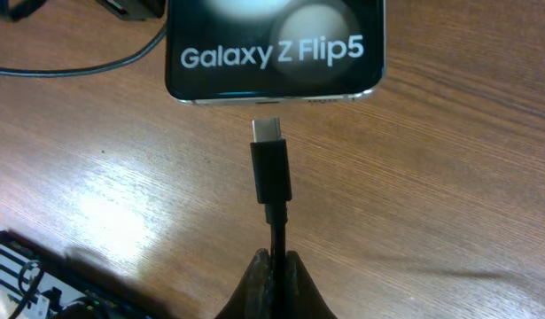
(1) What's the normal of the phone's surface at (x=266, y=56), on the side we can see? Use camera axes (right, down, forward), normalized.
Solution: [-0.22, -0.04, -0.98]
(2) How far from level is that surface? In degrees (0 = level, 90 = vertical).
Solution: 6 deg
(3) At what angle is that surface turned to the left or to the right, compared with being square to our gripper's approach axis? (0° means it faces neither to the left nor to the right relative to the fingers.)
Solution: 12 deg to the left
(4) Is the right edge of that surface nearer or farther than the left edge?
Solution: nearer
